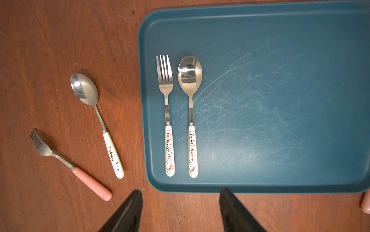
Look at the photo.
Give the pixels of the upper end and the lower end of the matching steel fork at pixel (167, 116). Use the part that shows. (164, 54) and (170, 176)
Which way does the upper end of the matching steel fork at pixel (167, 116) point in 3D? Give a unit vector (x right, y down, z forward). (-0.05, -1.00, -0.06)
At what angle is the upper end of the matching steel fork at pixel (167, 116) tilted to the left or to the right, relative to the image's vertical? To the left by 3°.
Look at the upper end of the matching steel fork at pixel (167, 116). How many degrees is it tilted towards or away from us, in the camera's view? Towards us by 4°.
